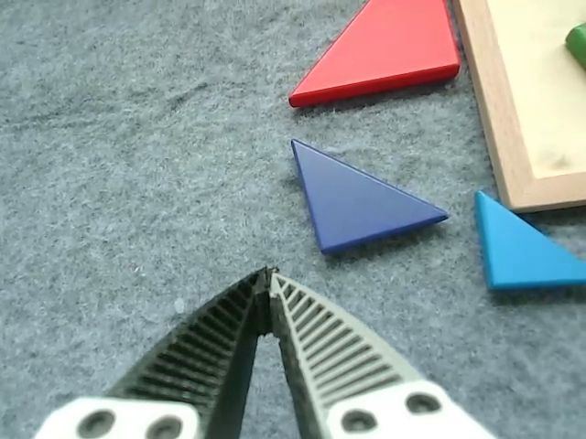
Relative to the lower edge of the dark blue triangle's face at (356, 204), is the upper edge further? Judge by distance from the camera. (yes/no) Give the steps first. Normal (right, down, forward): [-0.19, -0.25, -0.95]
Result: Yes.
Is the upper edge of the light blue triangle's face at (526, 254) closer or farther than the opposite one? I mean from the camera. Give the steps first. Normal (right, down, forward): [-0.21, -0.30, -0.93]
Result: Farther.
